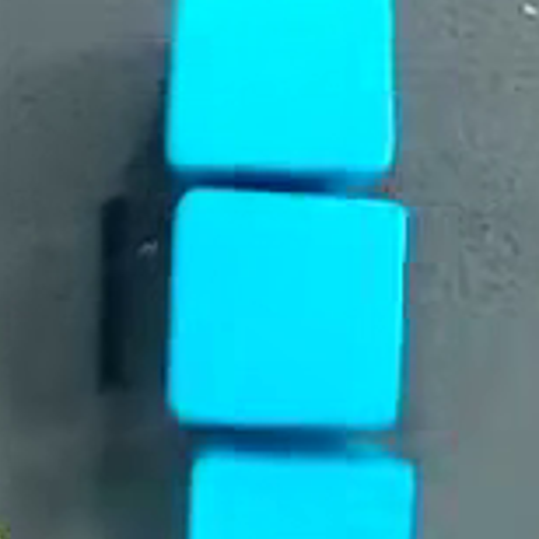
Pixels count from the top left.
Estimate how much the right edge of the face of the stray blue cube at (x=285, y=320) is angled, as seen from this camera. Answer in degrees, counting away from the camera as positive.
5

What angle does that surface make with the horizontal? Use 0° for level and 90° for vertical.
1 degree.

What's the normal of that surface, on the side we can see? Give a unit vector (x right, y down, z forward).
(0.07, -0.05, -1.00)

